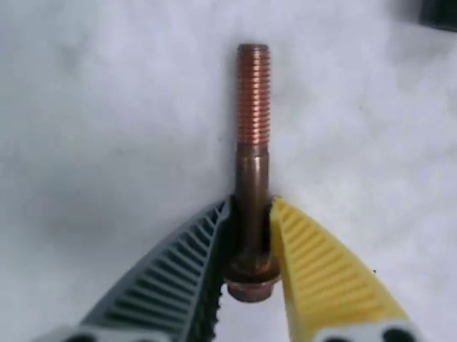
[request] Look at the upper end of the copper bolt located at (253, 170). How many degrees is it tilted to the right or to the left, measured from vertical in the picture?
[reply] Right by 1°
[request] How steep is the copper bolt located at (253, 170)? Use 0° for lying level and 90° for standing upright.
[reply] 2°
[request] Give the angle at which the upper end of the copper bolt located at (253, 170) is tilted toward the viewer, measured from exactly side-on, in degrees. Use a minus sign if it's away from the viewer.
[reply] 23
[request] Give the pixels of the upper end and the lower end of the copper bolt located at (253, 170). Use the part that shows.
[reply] (254, 44) and (251, 301)
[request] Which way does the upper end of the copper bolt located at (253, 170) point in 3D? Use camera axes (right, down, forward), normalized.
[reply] [-0.01, -0.94, -0.35]
